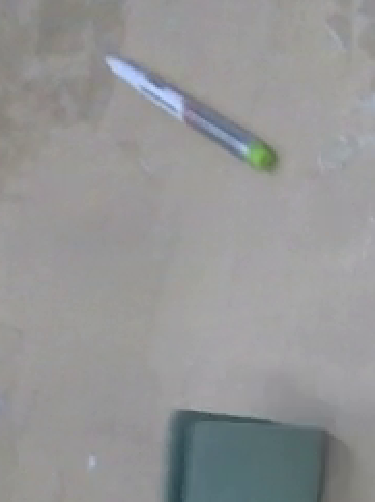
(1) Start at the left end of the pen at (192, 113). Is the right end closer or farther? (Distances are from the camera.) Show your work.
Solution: Ends: right (275, 164); left (105, 58)
Axis, left to right (right, down, forward): (0.59, 0.43, -0.68)
Result: closer
